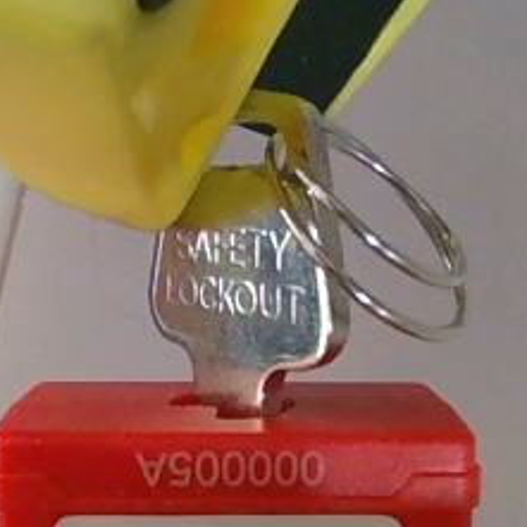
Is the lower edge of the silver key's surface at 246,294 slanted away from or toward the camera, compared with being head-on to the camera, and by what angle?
3° toward
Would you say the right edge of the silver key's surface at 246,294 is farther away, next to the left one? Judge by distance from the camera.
nope
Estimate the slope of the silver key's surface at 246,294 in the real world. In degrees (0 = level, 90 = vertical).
39°
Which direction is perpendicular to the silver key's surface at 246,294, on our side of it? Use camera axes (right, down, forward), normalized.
(-0.28, -0.09, -0.96)
